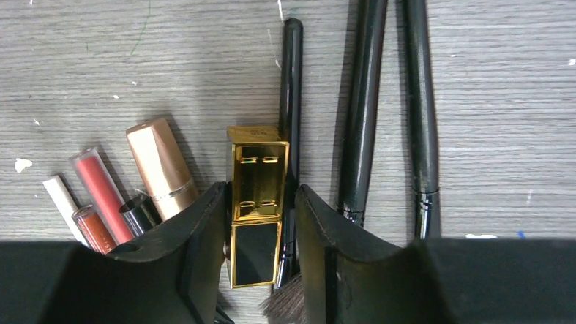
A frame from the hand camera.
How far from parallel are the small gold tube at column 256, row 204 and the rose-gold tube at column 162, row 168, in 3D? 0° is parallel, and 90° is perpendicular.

21°

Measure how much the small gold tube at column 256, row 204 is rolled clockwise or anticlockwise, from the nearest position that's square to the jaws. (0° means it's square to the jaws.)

clockwise by 4°

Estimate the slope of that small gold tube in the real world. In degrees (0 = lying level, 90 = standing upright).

6°

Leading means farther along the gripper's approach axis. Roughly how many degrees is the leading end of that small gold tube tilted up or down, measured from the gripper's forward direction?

up by 55°

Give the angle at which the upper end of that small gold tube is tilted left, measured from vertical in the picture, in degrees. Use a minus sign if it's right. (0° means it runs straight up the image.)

-3

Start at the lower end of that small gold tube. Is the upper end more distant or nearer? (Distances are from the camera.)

nearer

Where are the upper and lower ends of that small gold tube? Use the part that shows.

column 260, row 125 and column 252, row 288

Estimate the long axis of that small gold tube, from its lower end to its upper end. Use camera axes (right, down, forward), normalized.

[0.07, -0.96, -0.29]

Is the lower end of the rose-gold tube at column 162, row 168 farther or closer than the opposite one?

farther

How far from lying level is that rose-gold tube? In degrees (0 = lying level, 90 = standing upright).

6°

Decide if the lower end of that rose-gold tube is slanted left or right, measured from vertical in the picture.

right

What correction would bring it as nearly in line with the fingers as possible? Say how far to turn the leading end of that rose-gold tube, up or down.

turn it down by 53°

